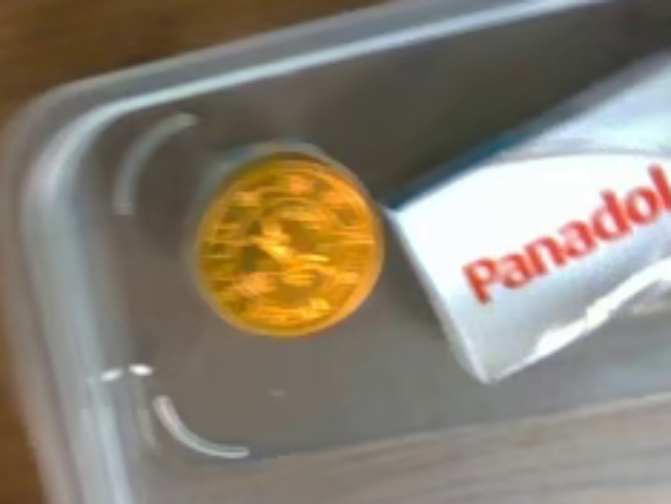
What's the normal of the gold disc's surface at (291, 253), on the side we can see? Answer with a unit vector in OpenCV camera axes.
(0.15, 0.22, -0.96)
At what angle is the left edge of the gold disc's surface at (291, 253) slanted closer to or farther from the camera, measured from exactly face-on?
6° closer
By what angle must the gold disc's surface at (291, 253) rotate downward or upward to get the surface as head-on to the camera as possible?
turn it 13° up
